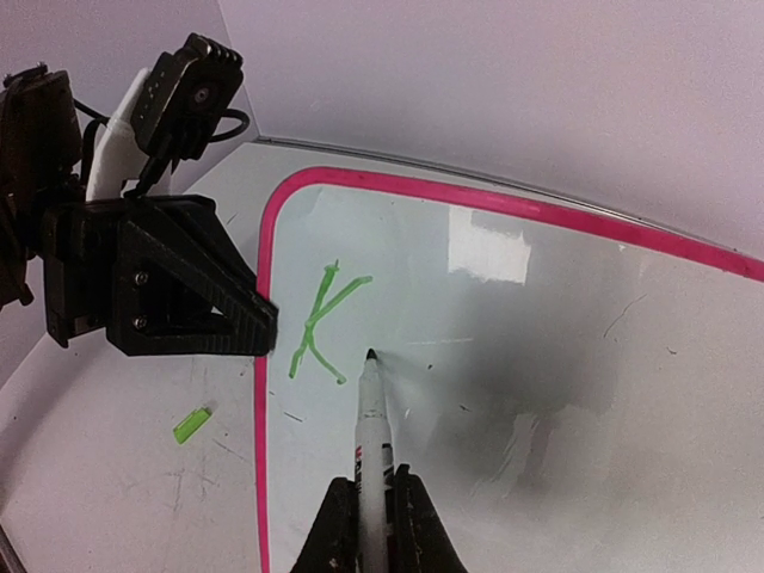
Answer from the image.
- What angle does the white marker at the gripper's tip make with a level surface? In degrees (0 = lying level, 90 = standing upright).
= 28 degrees
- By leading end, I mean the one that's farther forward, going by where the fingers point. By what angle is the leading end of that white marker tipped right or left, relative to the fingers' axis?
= left by 1 degree
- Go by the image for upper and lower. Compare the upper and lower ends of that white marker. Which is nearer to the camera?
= lower
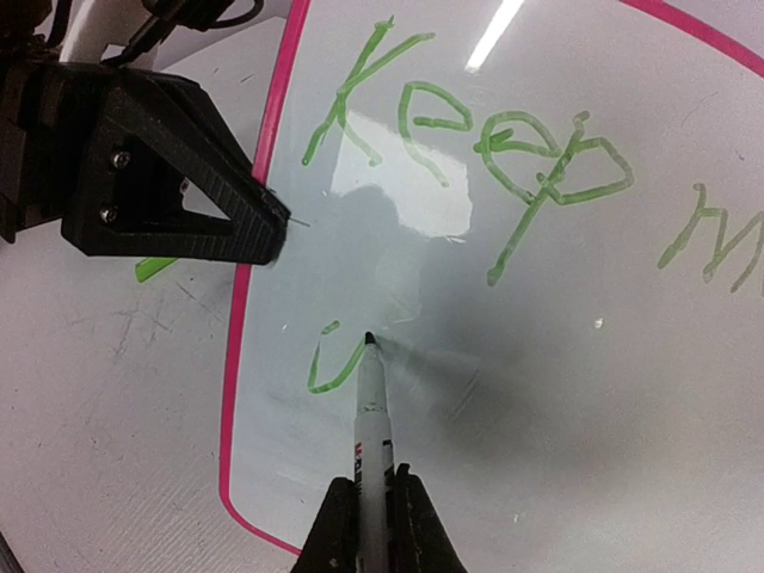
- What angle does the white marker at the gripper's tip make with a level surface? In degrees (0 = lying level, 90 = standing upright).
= 29 degrees
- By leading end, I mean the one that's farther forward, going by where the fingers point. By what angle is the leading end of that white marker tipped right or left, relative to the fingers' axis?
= 0 degrees
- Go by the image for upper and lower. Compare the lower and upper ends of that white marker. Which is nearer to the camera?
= lower
